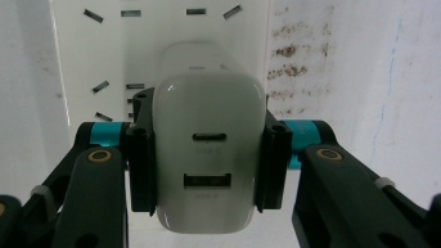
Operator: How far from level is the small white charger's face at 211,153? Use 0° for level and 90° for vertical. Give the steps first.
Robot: Normal (right, down, forward): (0.19, 0.39, -0.90)
Up: (0.23, 0.41, -0.88)
Result: 3°
